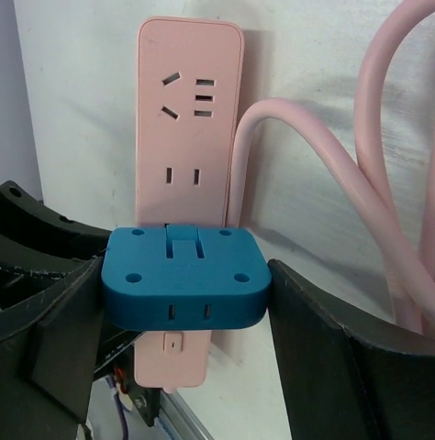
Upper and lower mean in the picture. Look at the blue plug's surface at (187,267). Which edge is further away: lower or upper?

Upper

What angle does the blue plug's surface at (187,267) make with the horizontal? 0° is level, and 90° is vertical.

89°

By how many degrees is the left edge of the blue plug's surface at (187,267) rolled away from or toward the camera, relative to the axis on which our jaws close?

Toward by 2°

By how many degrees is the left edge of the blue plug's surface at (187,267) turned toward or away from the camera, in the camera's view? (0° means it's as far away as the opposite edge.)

Toward by 3°

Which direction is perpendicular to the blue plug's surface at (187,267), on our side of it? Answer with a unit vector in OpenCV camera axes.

[0.07, -0.89, -0.44]

